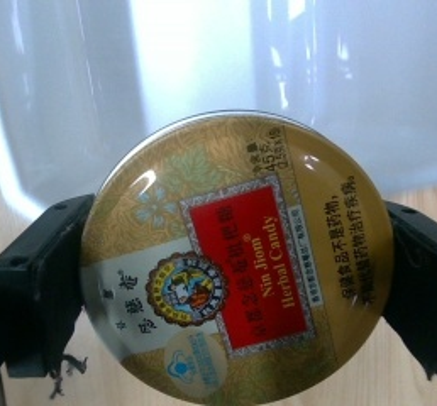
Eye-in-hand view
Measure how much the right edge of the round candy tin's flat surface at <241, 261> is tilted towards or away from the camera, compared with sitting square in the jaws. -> 0 degrees
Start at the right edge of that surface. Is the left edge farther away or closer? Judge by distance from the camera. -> closer
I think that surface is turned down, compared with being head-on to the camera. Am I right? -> yes
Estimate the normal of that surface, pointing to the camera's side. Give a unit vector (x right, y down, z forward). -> (0.08, 0.21, -0.97)
